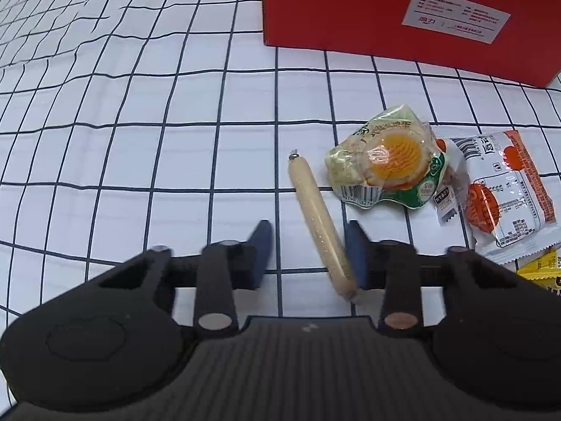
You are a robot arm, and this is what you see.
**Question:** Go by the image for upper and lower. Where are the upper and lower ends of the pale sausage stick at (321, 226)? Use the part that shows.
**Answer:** (291, 151) and (350, 299)

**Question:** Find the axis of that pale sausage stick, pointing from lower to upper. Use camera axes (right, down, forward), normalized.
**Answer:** (-0.31, -0.89, 0.34)

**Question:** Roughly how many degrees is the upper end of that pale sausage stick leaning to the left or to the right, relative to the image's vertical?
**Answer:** Left by 22°.

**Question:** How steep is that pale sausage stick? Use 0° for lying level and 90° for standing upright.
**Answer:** 2°.

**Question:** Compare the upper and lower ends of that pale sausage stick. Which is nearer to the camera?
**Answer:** Lower.

